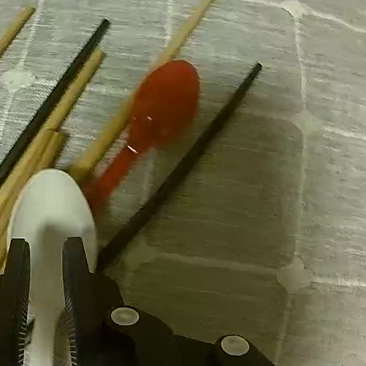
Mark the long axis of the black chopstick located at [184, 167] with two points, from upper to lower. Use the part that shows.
[261, 64] and [99, 264]

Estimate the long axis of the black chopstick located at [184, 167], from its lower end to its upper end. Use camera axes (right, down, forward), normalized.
x=0.62, y=-0.75, z=0.24

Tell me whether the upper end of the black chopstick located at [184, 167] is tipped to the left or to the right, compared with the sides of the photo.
to the right

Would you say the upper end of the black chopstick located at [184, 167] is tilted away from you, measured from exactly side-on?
yes

